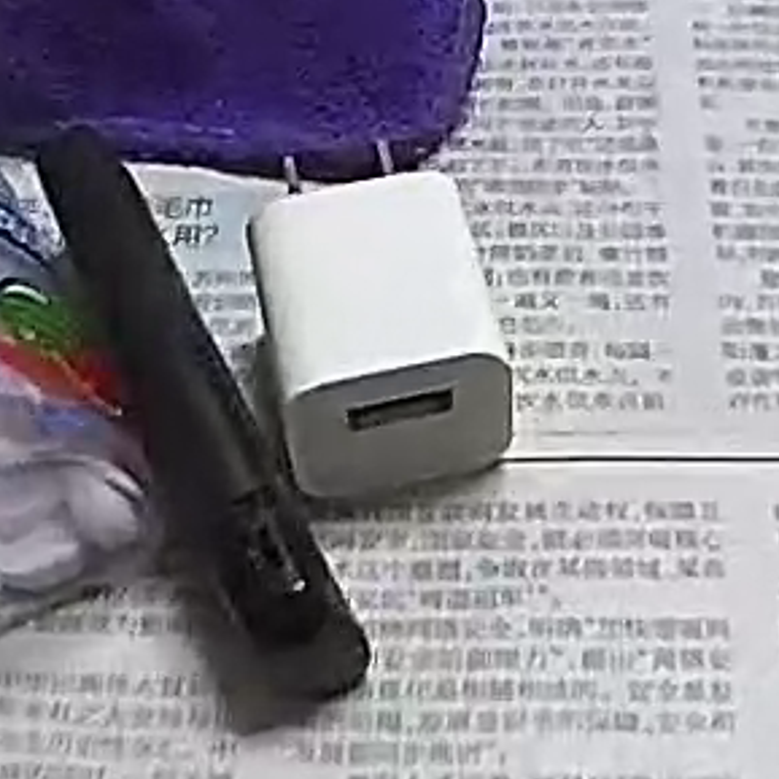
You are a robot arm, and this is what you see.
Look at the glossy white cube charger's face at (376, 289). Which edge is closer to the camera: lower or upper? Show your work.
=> Normal (right, down, forward): x=-0.06, y=-0.54, z=-0.84
Result: The lower edge
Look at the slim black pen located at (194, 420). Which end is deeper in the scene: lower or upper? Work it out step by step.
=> Ends: lower (318, 709); upper (75, 130)
Axis, upper to lower (right, down, forward): x=0.39, y=0.77, z=-0.50
Result: The upper end
